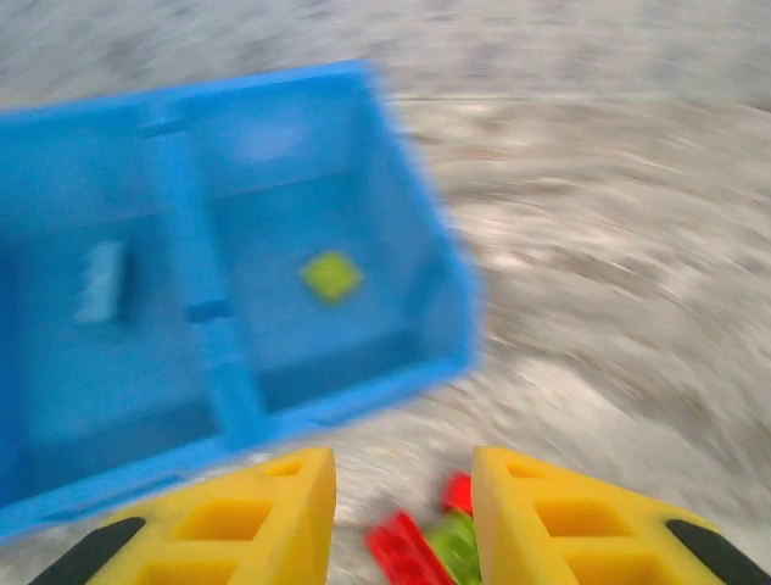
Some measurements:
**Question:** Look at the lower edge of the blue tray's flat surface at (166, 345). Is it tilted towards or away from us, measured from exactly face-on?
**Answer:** towards

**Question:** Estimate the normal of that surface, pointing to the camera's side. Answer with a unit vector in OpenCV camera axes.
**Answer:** [0.13, -0.43, -0.89]

